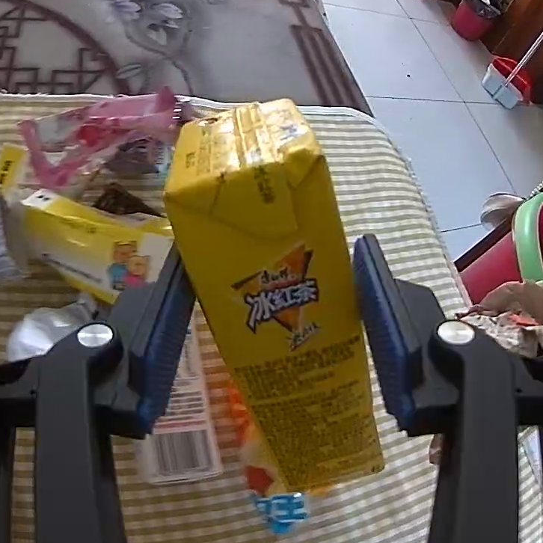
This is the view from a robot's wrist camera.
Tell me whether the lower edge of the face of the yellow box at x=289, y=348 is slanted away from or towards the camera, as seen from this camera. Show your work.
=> Normal (right, down, forward): [0.10, 0.55, -0.83]
Result: Away from the camera.
